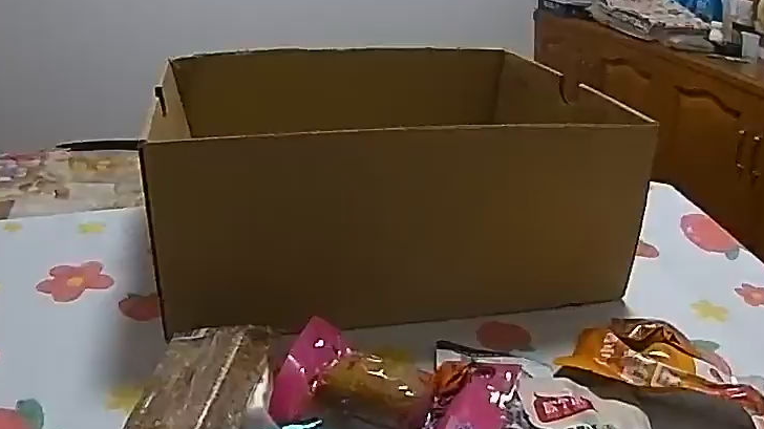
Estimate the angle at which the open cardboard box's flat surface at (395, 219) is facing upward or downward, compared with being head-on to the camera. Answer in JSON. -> {"direction": "down", "degrees": 28}
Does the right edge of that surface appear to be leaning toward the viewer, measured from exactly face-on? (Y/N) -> N
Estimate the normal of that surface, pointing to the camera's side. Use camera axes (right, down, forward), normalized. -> x=0.25, y=0.45, z=-0.86
